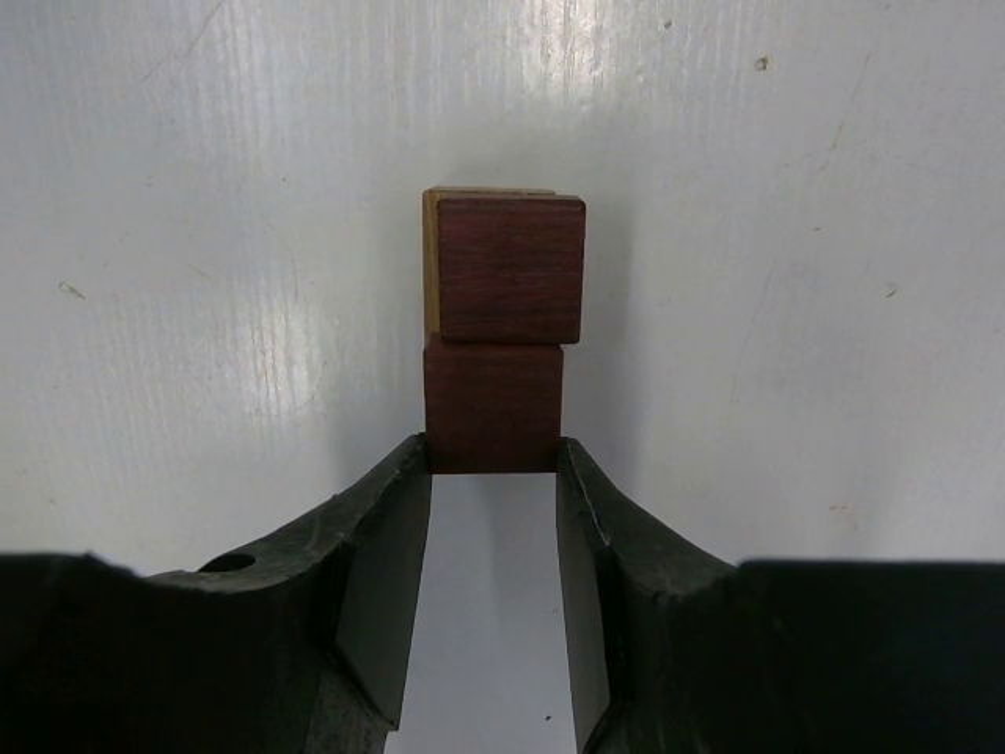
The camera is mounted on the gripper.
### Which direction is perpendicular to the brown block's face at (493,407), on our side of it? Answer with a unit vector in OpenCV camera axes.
[-0.01, 0.34, -0.94]

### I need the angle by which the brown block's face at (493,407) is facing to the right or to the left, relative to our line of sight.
1 deg to the left

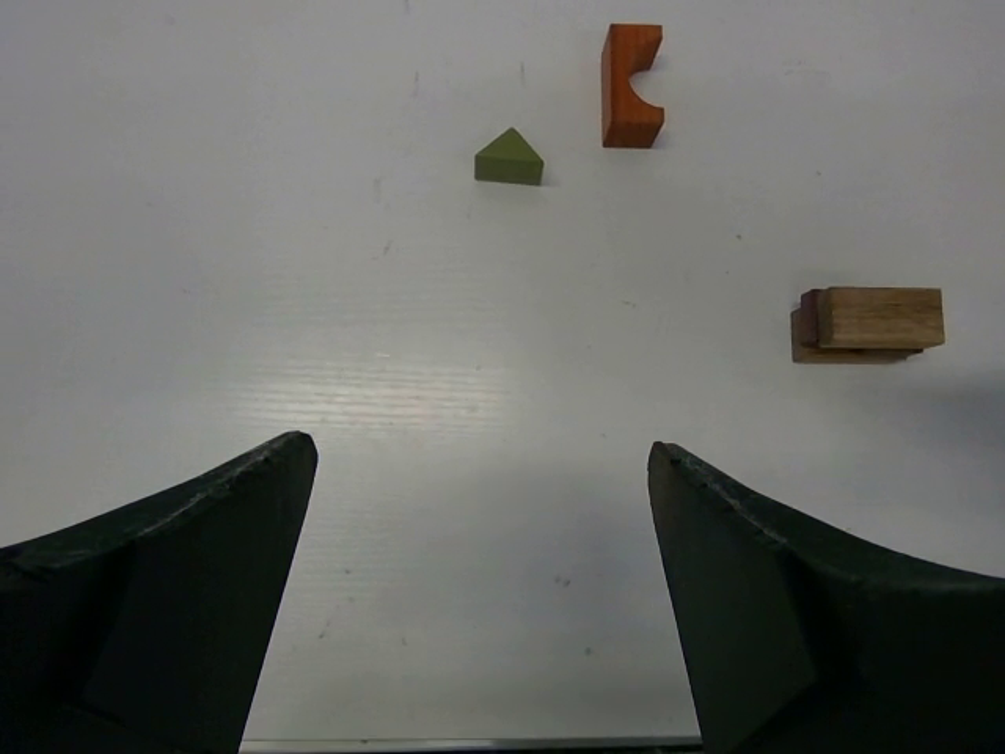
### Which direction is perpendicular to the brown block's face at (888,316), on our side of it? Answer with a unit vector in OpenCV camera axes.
[0.02, -0.13, -0.99]

